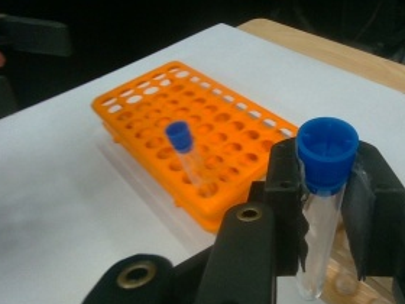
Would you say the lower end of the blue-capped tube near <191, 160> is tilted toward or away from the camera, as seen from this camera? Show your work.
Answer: Ends: lower <209, 196>; upper <172, 123>
Axis, upper to lower (right, down, forward): x=0.30, y=0.67, z=0.68
Result: Away
